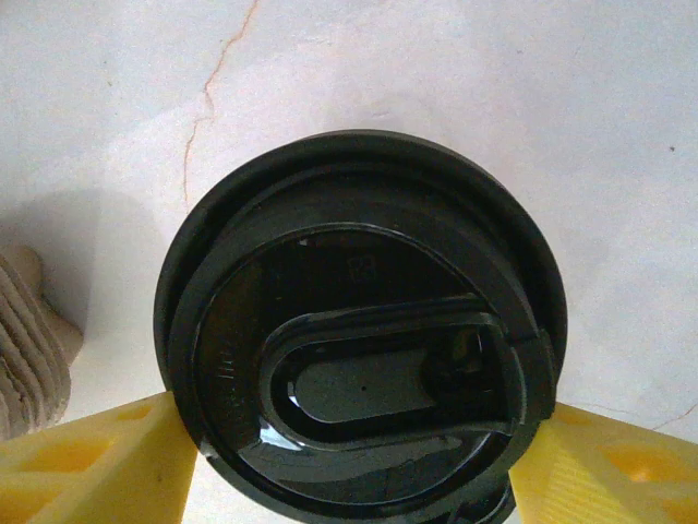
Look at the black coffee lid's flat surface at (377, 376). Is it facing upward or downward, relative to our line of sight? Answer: downward
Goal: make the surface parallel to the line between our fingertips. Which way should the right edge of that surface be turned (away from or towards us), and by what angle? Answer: turn it 5 degrees away from us
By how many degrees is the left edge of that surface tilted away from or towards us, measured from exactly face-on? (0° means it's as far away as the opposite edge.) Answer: 3 degrees away from us
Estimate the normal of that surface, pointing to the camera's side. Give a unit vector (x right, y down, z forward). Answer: (-0.10, 0.27, -0.96)
